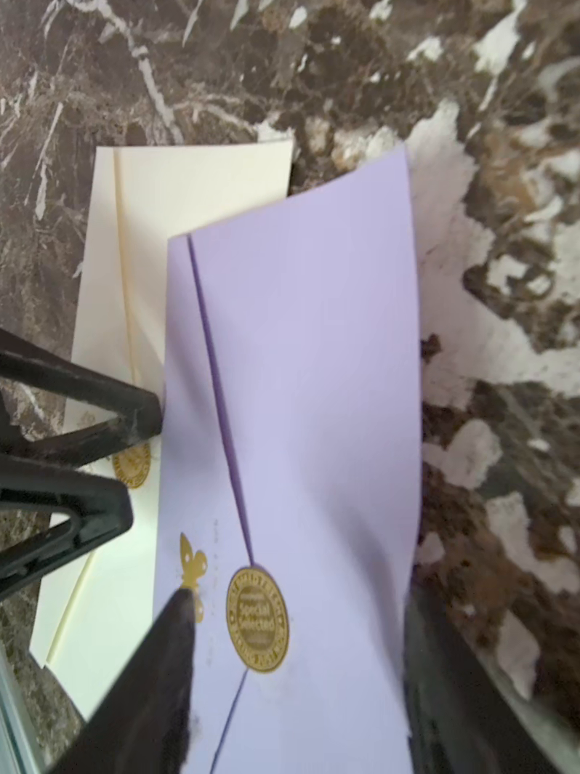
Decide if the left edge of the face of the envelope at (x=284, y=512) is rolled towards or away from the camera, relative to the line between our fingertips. Away from the camera
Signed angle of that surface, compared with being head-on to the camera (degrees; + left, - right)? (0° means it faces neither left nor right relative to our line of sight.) 40
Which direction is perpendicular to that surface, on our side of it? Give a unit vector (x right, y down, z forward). (-0.62, 0.02, -0.78)
